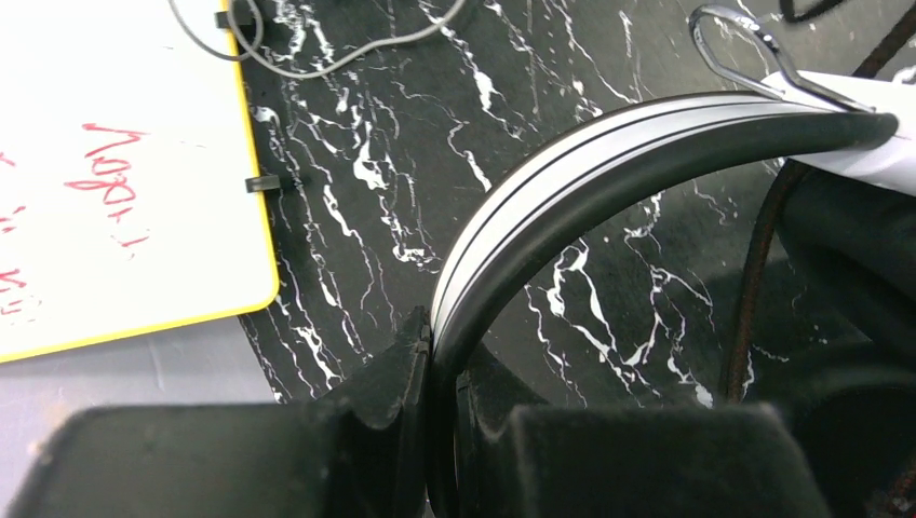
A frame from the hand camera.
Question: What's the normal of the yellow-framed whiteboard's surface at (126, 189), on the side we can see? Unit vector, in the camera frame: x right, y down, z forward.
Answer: x=0.42, y=0.02, z=-0.91

